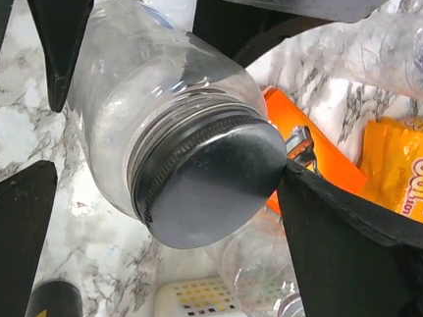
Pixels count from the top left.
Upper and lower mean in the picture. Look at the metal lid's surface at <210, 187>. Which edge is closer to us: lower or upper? the upper edge
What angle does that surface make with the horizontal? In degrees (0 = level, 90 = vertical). 15°
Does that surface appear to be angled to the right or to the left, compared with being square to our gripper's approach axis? right
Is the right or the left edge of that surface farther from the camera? the right edge
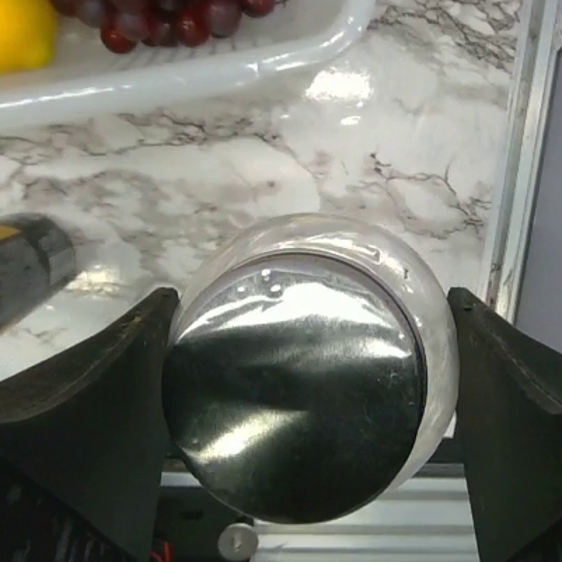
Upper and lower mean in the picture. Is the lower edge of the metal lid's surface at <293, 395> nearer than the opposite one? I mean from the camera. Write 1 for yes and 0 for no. 0
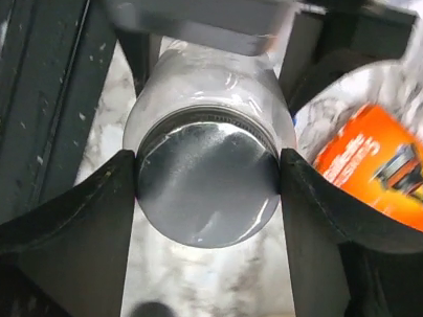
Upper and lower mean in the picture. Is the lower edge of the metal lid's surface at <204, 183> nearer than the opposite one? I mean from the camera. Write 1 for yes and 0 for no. 0
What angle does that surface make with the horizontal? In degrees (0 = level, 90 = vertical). 9°
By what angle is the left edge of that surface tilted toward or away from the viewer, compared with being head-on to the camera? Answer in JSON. {"direction": "none", "degrees": 0}
